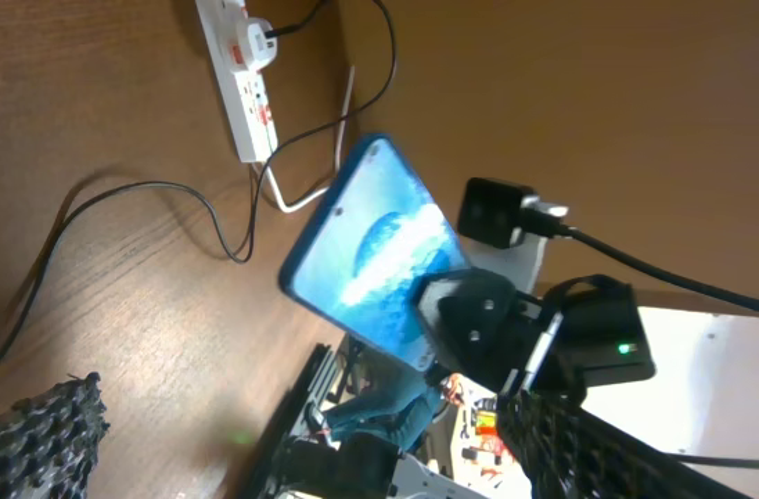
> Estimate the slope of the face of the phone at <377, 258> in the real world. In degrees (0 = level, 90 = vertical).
25°
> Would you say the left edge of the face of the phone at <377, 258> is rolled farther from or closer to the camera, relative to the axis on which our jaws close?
closer to the camera
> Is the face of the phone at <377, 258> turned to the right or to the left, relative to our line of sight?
to the right
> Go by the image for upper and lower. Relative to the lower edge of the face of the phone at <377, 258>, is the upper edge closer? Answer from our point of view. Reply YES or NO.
YES
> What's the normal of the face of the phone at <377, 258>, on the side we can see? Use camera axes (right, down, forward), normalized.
x=0.76, y=0.32, z=-0.56
